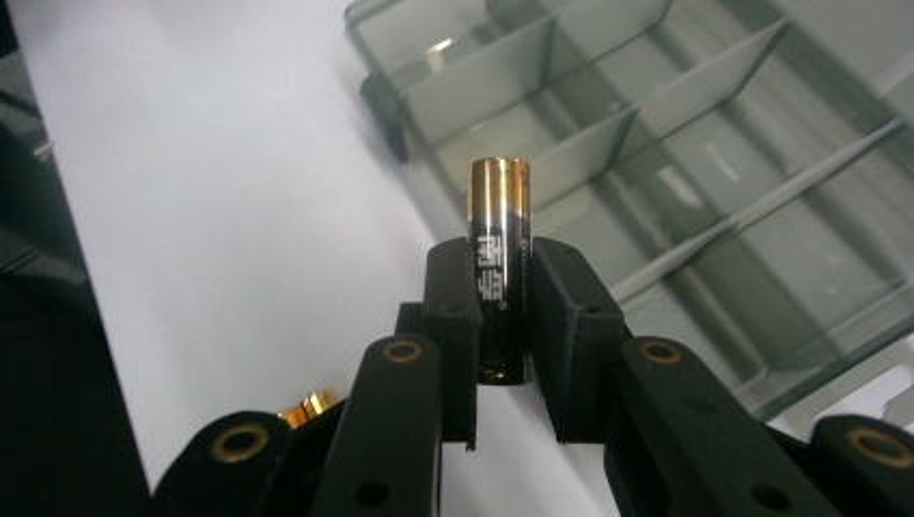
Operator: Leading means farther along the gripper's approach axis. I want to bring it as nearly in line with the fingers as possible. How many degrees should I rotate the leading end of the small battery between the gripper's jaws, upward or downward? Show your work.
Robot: Ends: upper x=502, y=157; lower x=504, y=384
Axis, lower to upper (right, down, forward): [0.00, -0.99, 0.13]
Fingers: [-0.01, -0.31, 0.95]
Result: Turn it 65° down
